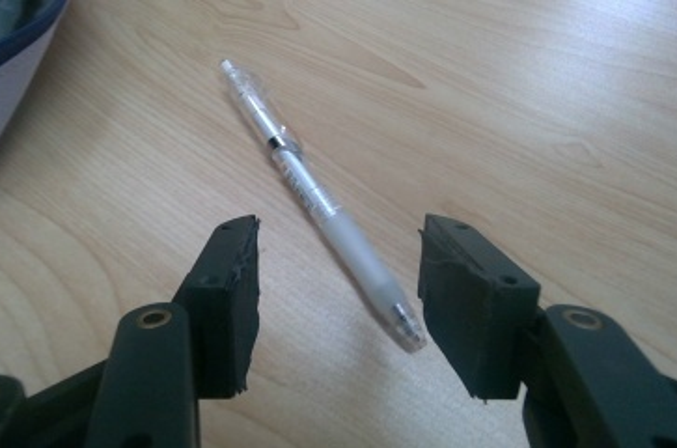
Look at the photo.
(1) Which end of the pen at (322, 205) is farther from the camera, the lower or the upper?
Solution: the upper end
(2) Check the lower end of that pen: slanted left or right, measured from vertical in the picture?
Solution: right
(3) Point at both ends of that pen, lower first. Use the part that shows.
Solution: (420, 348) and (223, 61)
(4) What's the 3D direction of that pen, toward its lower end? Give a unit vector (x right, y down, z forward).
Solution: [0.54, 0.78, -0.32]
